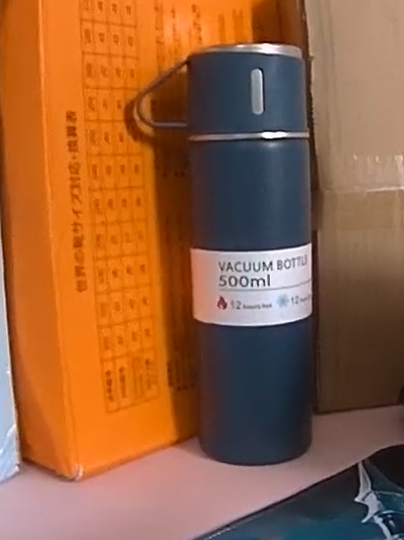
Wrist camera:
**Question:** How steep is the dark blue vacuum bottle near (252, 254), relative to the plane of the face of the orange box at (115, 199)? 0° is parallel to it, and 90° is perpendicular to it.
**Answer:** 2°.

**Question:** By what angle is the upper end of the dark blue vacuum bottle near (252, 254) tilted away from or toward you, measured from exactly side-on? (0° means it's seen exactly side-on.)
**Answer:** 8° toward.

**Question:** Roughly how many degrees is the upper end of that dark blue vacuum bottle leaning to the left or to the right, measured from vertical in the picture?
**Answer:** 2° left.

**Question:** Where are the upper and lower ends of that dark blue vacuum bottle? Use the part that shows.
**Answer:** (244, 45) and (259, 464)

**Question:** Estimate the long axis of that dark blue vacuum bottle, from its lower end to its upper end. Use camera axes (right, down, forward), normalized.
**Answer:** [-0.04, -0.99, -0.14]

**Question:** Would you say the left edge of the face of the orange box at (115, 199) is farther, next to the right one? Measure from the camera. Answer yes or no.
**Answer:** No.

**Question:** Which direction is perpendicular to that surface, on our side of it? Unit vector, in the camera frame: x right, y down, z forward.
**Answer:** [0.72, 0.04, -0.69]

